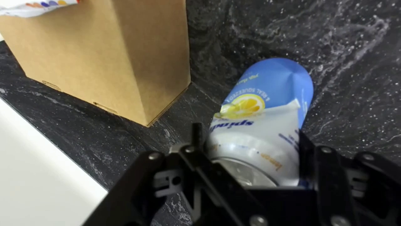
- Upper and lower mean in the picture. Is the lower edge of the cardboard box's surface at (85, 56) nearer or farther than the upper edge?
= Farther
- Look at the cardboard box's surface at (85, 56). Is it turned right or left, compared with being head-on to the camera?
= Left
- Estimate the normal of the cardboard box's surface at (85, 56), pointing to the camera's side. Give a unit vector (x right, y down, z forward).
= x=-0.49, y=0.60, z=-0.63
